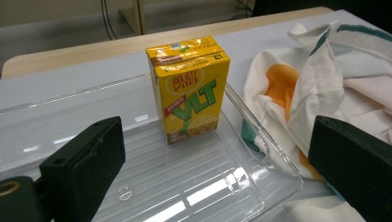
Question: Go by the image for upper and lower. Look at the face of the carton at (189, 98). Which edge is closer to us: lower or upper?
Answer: Upper.

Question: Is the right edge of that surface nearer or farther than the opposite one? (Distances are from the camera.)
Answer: Farther.

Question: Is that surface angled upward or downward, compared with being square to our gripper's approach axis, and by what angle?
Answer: 33 degrees down.

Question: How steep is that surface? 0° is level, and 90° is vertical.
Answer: 88 degrees.

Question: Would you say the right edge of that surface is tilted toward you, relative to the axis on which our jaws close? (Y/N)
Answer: N

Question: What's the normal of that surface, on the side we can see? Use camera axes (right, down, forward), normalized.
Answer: [0.37, 0.72, -0.59]

